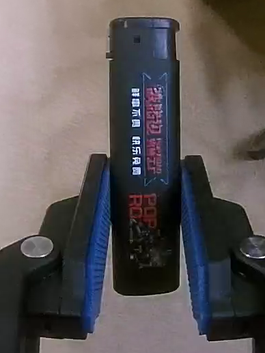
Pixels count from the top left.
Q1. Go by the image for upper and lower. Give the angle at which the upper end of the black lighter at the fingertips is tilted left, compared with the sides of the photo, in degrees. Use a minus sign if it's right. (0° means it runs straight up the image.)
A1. -1

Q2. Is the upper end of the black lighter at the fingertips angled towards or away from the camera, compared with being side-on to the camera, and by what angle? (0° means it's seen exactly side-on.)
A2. Towards by 1 degree.

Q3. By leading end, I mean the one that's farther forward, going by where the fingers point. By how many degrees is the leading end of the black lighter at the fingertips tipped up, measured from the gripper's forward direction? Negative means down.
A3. 62

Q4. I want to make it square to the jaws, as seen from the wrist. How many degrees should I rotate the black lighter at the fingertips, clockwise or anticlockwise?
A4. 0 degrees.

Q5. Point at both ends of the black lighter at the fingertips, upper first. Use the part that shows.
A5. (145, 18) and (143, 295)

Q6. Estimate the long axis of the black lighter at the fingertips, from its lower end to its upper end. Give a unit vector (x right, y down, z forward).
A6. (0.01, -1.00, -0.06)

